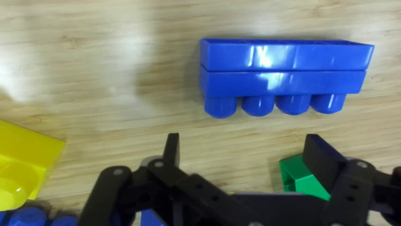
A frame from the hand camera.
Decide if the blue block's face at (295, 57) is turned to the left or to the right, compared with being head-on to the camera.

to the right

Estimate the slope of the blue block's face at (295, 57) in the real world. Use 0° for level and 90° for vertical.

1°

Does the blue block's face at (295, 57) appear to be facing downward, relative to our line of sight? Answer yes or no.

yes

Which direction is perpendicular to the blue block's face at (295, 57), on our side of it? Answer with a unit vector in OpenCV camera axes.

(0.15, 0.42, -0.90)

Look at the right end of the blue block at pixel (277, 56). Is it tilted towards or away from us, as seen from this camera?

away from us

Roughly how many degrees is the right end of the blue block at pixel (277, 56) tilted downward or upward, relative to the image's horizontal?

downward by 1°

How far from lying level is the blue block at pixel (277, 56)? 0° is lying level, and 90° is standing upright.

1°

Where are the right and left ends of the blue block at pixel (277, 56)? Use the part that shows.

(372, 57) and (200, 55)

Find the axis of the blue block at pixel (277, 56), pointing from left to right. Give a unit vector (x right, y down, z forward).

(0.99, -0.03, 0.16)

